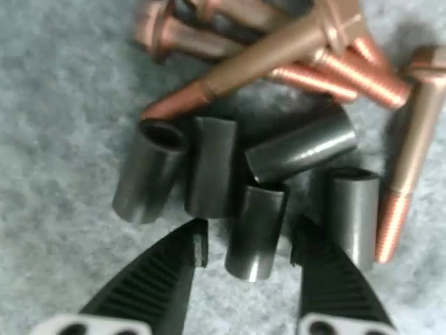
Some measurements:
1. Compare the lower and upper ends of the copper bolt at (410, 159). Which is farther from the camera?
lower
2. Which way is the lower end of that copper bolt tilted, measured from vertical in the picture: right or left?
left
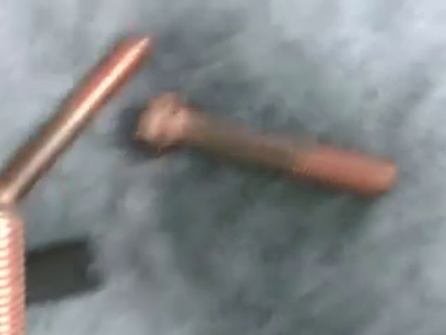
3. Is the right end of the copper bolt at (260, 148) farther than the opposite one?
yes
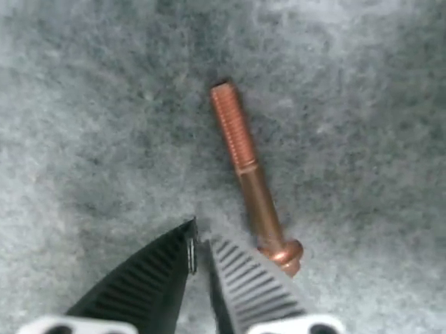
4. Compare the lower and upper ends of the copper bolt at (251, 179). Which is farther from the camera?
lower
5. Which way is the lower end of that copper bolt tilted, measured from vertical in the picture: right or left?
right
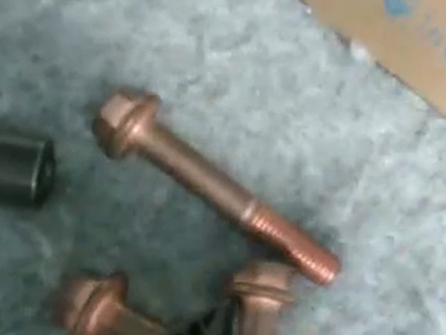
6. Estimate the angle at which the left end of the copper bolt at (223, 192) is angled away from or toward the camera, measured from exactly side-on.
away by 4°
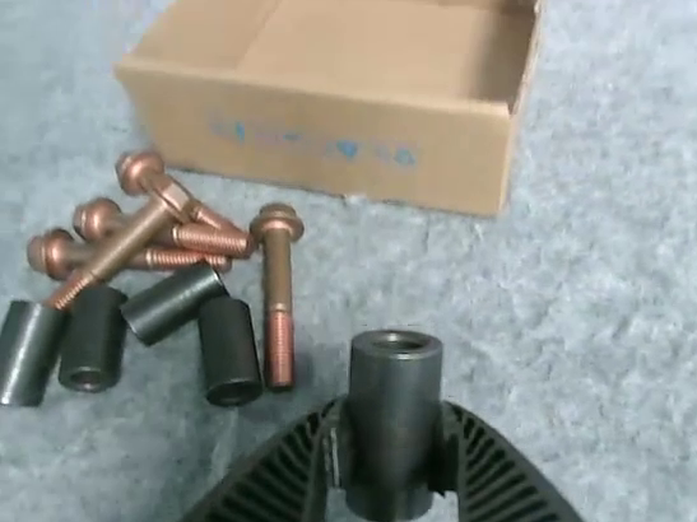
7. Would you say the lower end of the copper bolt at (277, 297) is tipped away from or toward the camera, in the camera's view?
toward
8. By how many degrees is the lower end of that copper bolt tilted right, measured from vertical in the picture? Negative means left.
1
